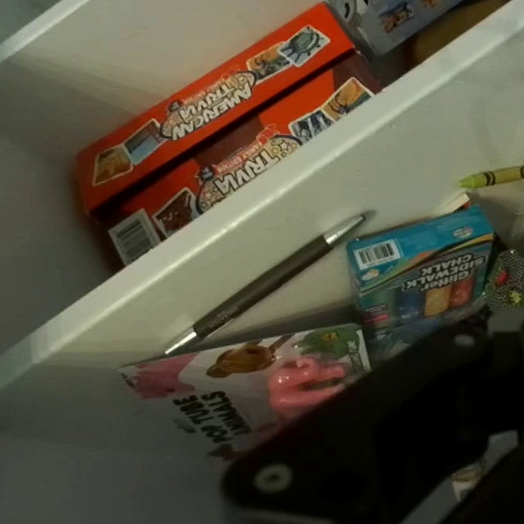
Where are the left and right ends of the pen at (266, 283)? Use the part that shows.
(147, 366) and (370, 211)
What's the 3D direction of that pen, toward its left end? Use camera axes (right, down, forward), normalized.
x=-0.77, y=0.56, z=0.31
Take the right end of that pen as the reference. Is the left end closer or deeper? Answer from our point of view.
deeper
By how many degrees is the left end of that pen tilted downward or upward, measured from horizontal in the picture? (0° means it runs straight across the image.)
down by 35°
